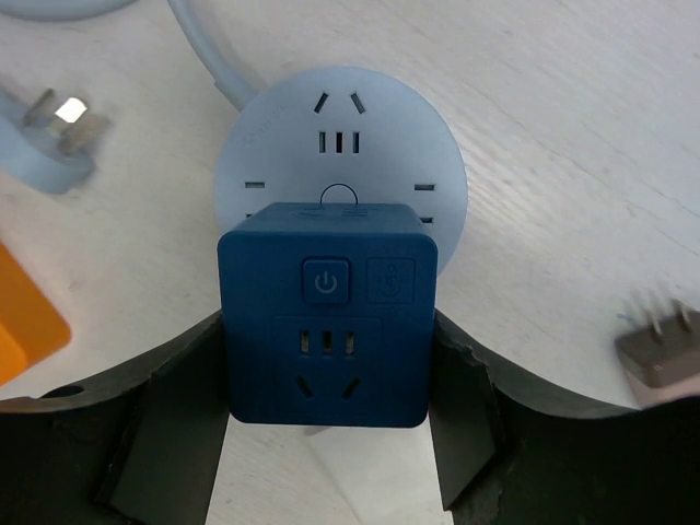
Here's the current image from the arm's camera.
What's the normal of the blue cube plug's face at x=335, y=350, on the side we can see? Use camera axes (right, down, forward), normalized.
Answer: (-0.05, 0.18, -0.98)
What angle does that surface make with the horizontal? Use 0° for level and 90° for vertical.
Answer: 5 degrees
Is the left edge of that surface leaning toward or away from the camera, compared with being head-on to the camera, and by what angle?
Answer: away by 5 degrees
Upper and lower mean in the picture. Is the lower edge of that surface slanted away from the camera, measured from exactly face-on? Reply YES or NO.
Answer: YES
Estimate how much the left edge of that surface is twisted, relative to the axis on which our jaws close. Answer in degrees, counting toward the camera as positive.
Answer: -2
